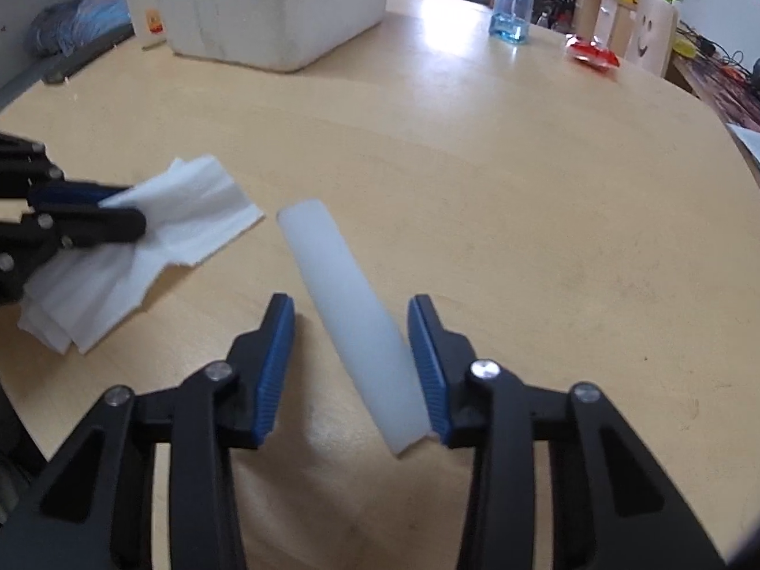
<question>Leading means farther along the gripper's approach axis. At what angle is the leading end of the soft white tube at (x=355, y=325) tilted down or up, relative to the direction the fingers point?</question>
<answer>33° up.</answer>
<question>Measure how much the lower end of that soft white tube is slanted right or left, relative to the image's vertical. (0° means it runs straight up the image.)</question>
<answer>27° right.</answer>
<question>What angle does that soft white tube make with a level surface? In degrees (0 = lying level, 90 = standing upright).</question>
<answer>0°.</answer>
